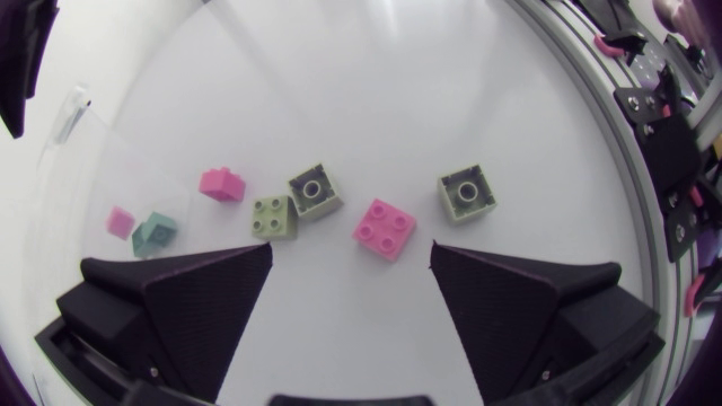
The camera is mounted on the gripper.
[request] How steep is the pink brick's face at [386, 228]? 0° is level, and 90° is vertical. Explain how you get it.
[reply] Normal (right, down, forward): (-0.20, -0.32, -0.93)
Up: (-0.22, -0.30, -0.93)
Result: 2°.
